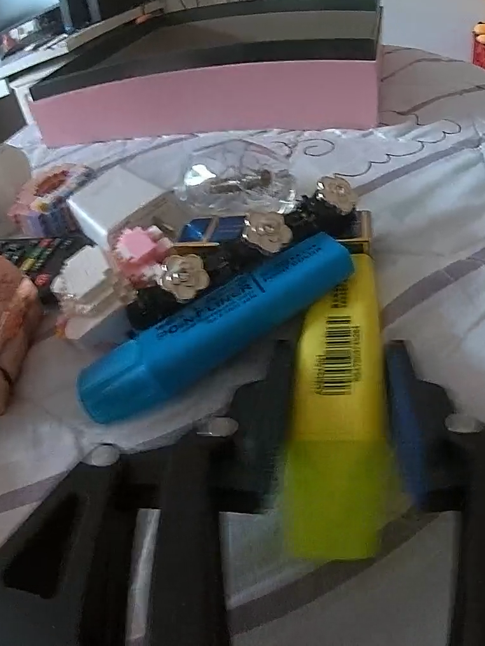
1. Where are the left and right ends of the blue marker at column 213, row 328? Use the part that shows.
column 83, row 406 and column 346, row 249
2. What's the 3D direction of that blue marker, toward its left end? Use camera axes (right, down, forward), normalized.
[-0.86, 0.52, -0.03]
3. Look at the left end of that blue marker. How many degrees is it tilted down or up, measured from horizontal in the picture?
31 degrees down.
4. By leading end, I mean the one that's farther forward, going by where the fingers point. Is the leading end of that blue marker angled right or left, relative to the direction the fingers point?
Right.
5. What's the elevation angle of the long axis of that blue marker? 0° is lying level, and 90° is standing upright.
5 degrees.
